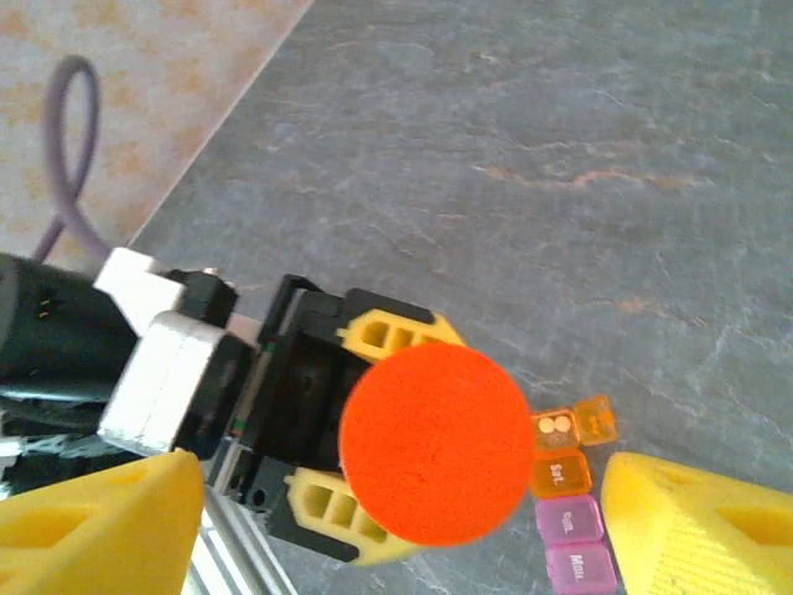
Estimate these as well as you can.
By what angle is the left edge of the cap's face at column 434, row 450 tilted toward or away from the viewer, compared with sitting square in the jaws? Toward by 3°.
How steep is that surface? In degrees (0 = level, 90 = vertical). 29°.
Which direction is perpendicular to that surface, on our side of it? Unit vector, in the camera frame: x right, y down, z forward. (0.05, -0.28, -0.96)
